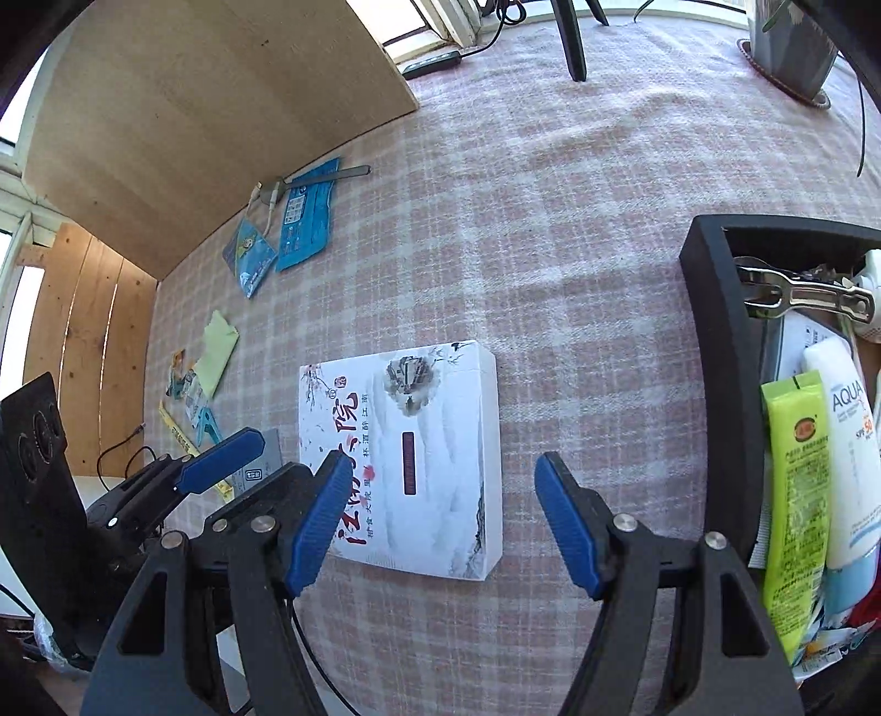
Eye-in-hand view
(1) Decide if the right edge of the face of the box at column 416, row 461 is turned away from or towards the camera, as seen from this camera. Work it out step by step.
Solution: Normal (right, down, forward): x=-0.39, y=-0.19, z=-0.90
Result: Towards
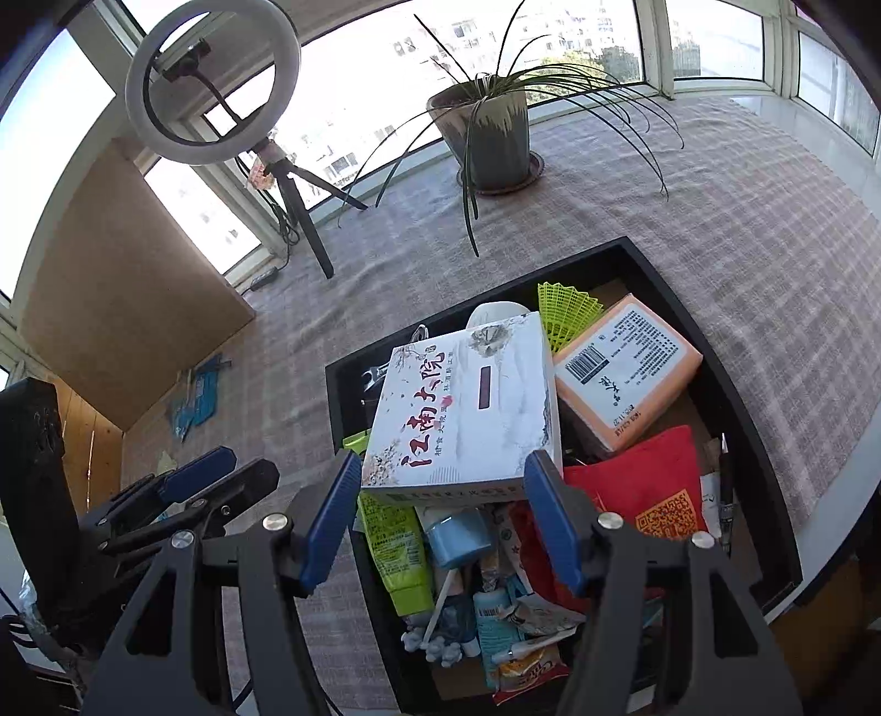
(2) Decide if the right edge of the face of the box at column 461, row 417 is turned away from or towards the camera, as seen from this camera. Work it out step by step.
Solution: Normal (right, down, forward): x=-0.41, y=-0.62, z=-0.67
Result: Towards
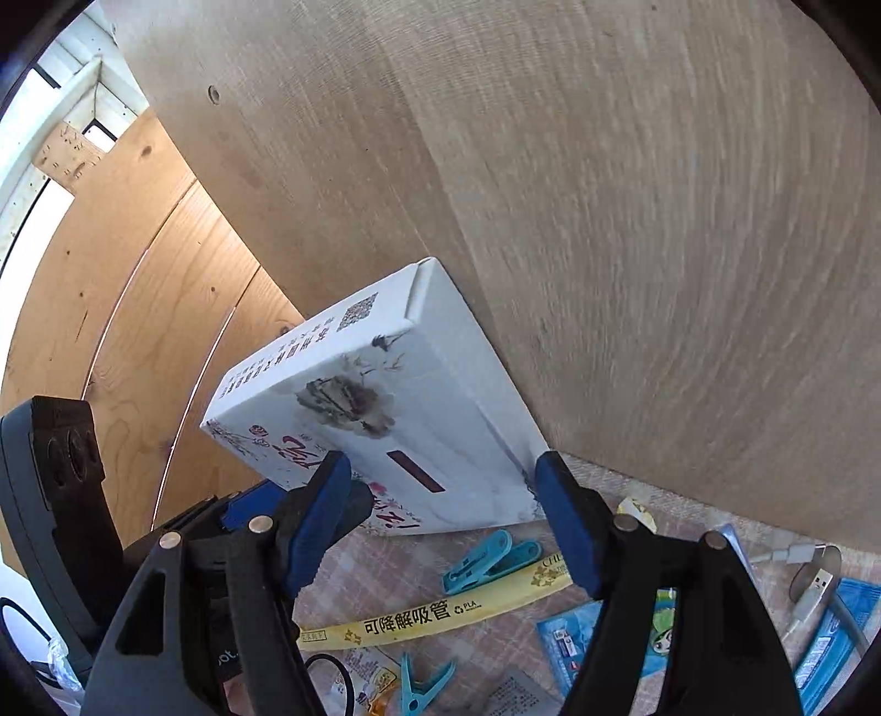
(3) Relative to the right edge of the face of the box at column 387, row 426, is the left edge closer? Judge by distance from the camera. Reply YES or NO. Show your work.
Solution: Normal (right, down, forward): x=-0.09, y=0.65, z=-0.75
Result: NO
